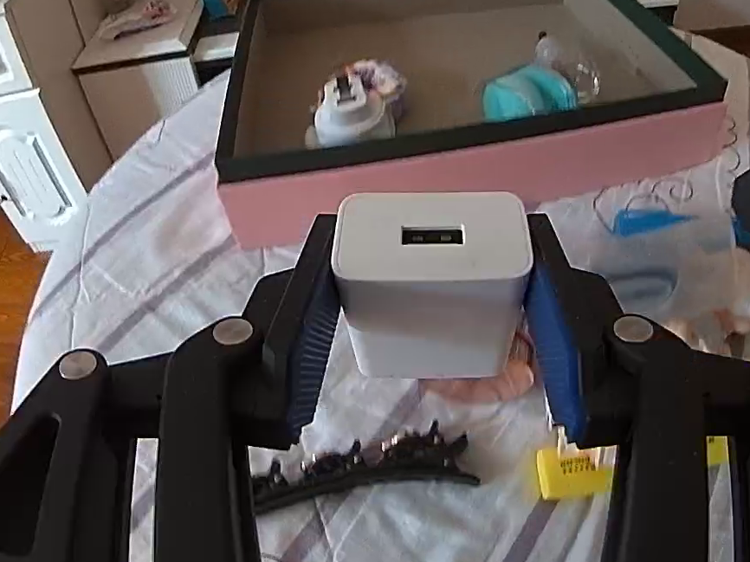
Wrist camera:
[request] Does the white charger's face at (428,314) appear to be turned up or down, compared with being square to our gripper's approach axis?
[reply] Down.
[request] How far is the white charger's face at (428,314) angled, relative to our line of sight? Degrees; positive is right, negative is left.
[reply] -3
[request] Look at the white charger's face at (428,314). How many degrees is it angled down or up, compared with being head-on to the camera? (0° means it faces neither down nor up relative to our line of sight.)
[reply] Down by 63 deg.
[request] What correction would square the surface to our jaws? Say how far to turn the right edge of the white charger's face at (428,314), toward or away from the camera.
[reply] Turn it away from the camera by 2 deg.
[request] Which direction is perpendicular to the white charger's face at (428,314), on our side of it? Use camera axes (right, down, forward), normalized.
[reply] [-0.09, 0.86, -0.50]
